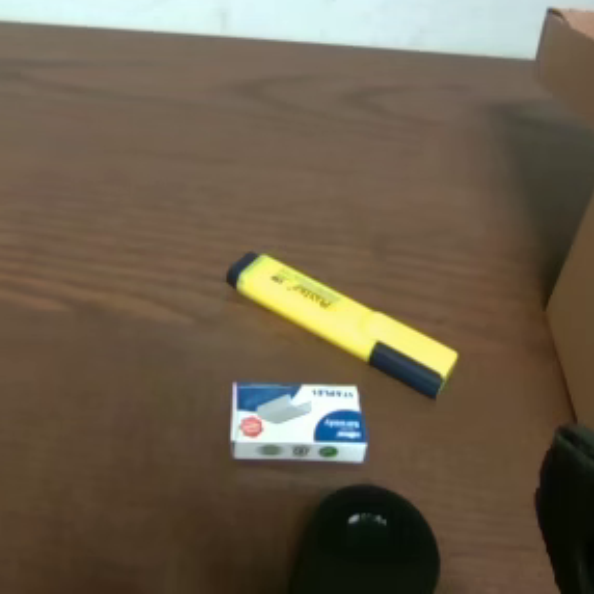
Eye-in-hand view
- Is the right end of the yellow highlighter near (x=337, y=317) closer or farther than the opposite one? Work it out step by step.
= Ends: right (x=448, y=376); left (x=233, y=262)
Axis, left to right (right, down, forward): [0.83, 0.44, -0.34]
Result: closer
